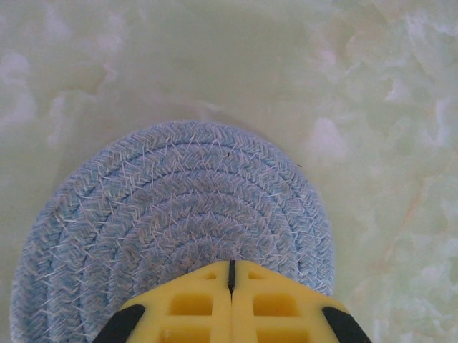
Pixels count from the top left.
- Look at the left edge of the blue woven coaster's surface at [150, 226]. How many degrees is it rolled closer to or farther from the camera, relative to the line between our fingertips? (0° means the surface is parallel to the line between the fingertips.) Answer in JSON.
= {"direction": "closer", "degrees": 19}
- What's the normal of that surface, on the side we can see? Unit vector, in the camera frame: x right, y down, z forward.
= (0.31, -0.02, -0.95)
